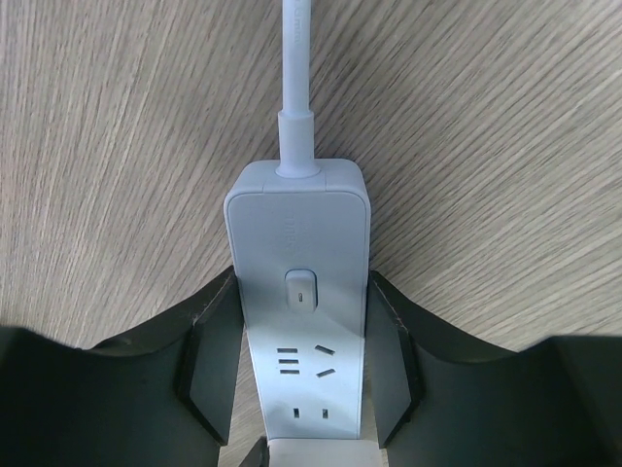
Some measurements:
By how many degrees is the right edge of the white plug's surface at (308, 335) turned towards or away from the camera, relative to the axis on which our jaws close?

towards by 5°

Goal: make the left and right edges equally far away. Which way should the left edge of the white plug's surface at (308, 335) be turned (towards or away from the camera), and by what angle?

turn it towards the camera by 7°

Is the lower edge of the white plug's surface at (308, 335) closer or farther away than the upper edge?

farther away

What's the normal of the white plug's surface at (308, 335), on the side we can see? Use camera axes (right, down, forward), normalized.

[-0.09, 0.51, -0.86]

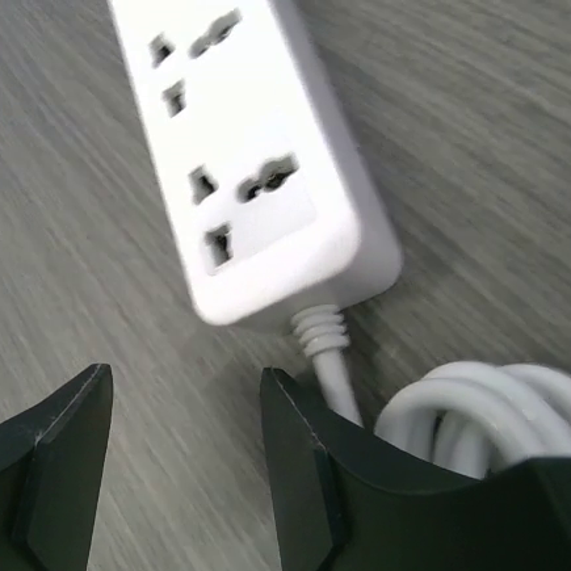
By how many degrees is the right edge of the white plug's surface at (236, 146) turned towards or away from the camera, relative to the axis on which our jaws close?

towards by 36°

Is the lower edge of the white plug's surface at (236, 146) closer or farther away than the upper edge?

closer

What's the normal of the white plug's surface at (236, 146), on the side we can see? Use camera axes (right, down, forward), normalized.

[-0.44, -0.10, -0.89]

